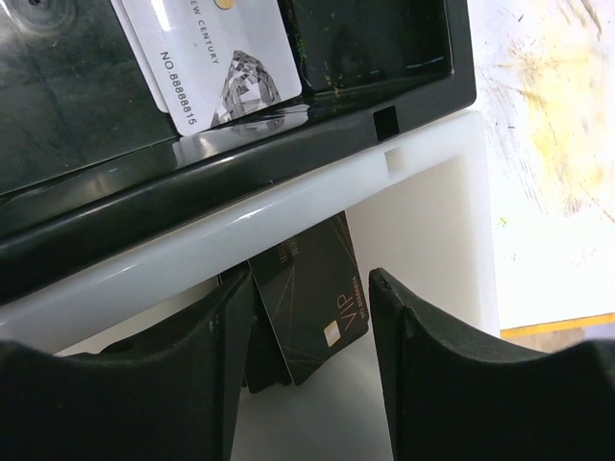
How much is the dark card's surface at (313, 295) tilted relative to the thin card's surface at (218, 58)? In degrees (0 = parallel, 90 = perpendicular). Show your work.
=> Normal (right, down, forward): (0.50, 0.21, -0.84)
Other normal: (0.47, 0.20, -0.86)
Result: 2 degrees
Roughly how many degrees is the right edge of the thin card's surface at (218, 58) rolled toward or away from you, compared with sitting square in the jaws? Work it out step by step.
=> Normal (right, down, forward): (0.47, 0.20, -0.86)
Line between the fingertips: (1.00, -0.01, -0.02)
Result: away by 29 degrees
